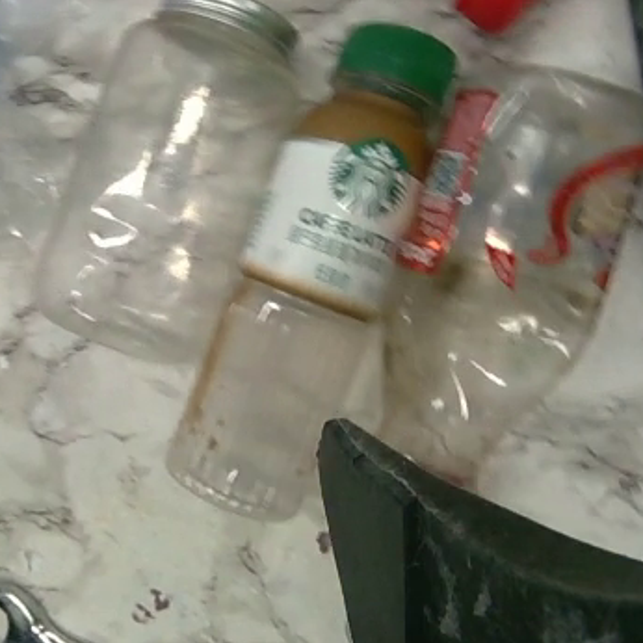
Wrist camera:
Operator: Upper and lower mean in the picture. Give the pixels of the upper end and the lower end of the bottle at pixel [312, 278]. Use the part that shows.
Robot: [411, 28] and [222, 505]
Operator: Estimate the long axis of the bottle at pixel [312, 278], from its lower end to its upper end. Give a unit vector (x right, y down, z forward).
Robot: (0.36, -0.93, -0.03)
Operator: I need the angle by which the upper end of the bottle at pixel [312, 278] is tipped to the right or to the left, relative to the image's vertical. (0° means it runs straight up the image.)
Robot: 22 degrees right
